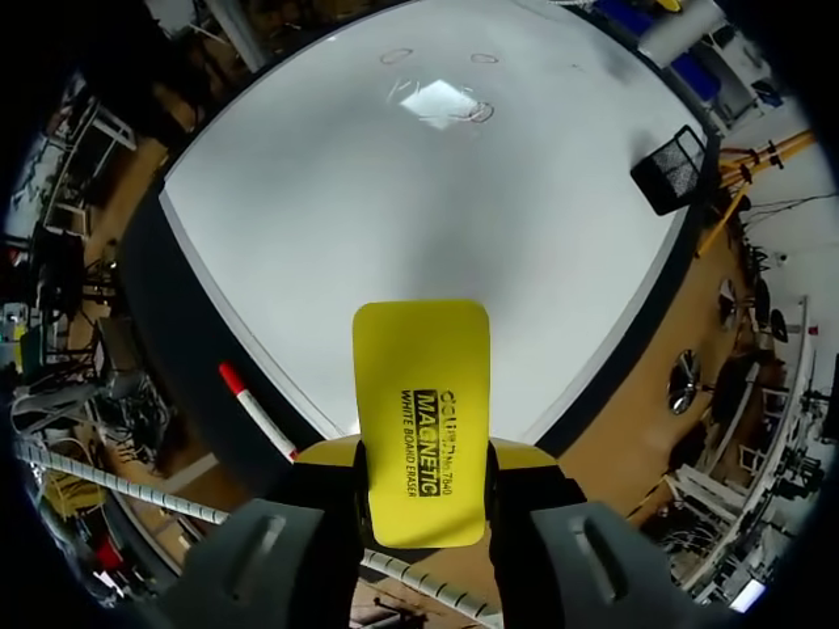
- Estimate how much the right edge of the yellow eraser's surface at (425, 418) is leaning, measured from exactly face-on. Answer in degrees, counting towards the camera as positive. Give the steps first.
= Normal (right, down, forward): x=0.00, y=-0.14, z=-0.99
Result: -1
